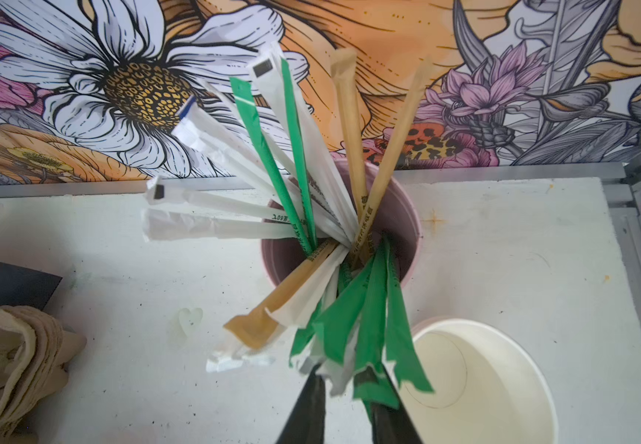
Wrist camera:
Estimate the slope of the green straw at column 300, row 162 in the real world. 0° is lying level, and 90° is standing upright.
56°
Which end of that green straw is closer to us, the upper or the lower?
Upper
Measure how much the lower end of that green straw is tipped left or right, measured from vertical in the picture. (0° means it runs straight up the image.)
Right by 9°
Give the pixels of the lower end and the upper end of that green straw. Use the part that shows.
column 314, row 247 and column 282, row 58
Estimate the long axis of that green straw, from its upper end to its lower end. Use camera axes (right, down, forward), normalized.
(0.11, 0.80, 0.59)
